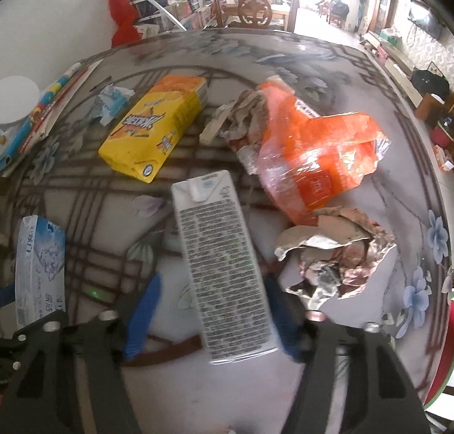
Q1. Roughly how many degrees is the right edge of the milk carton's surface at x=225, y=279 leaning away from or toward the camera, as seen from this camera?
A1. toward by 4°

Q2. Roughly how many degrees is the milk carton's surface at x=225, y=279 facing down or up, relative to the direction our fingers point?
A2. up by 32°

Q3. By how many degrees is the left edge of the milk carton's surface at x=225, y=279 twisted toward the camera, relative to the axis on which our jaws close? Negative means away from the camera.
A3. -8

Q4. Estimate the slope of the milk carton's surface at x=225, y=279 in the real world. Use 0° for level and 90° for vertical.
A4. 2°

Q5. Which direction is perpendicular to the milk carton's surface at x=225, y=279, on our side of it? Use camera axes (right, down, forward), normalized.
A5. [-0.06, -0.33, -0.94]

